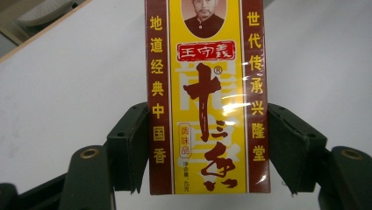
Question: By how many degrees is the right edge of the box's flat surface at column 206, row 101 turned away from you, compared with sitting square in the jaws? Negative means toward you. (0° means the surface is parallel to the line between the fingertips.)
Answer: -3

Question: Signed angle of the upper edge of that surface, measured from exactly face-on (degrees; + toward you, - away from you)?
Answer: -2

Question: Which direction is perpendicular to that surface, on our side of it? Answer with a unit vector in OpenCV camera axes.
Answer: x=-0.05, y=-0.01, z=-1.00

